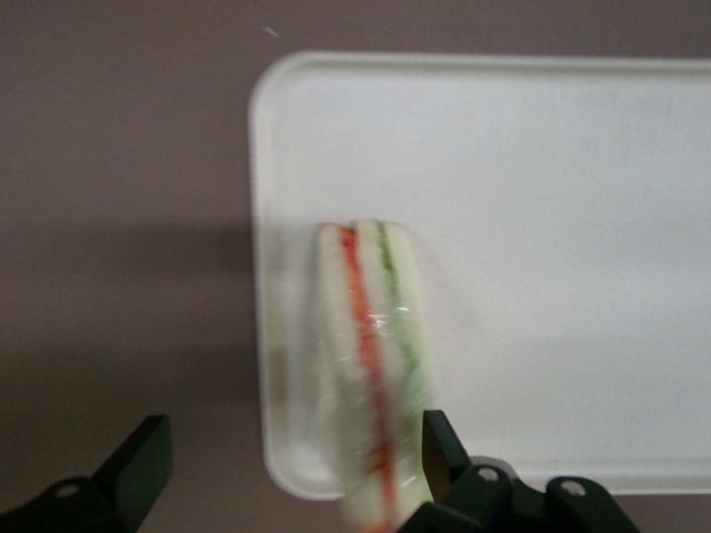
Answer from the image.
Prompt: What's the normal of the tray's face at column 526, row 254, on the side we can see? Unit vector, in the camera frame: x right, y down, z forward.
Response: x=0.03, y=0.20, z=-0.98

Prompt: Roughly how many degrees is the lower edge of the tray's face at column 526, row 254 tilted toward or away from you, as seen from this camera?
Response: away from me by 11°

